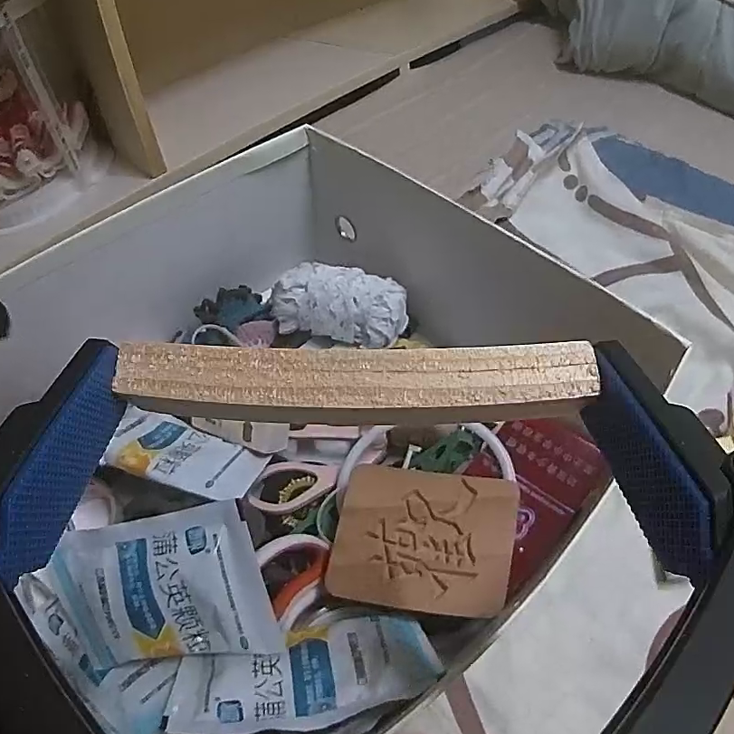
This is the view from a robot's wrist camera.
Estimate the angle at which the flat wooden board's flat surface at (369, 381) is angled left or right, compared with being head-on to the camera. 0°
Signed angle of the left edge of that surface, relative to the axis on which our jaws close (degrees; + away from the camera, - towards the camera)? 2
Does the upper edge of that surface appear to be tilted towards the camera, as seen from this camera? no
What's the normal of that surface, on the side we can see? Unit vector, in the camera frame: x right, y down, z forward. [-0.01, -0.34, -0.94]
